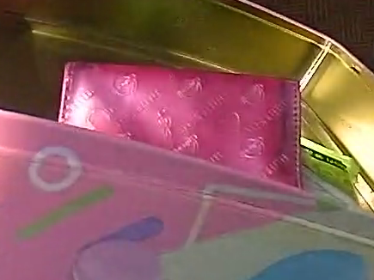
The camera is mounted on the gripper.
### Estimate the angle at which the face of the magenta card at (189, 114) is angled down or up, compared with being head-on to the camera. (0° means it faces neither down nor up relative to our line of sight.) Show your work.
Normal (right, down, forward): (0.14, -0.45, -0.88)
Result: 29 deg up

